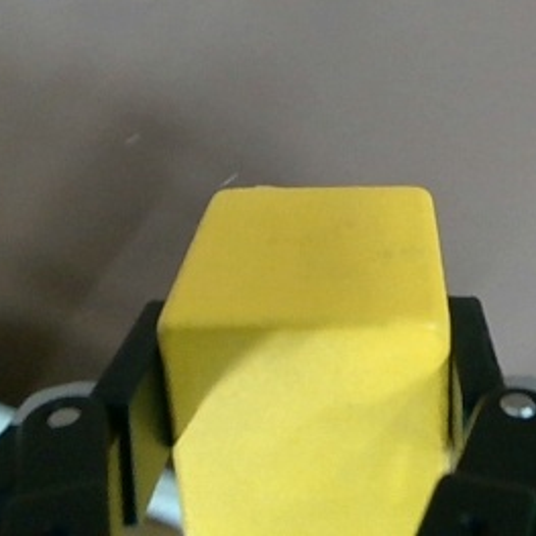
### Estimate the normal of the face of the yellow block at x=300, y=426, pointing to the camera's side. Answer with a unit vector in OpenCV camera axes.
x=-0.13, y=0.47, z=-0.87

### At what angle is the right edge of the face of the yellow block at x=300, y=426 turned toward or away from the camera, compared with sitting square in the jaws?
2 deg toward

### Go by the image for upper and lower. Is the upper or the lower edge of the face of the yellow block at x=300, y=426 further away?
Lower

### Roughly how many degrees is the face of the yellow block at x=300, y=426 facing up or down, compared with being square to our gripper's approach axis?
6 deg down

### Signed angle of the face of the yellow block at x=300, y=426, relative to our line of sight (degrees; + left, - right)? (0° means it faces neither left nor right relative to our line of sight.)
6

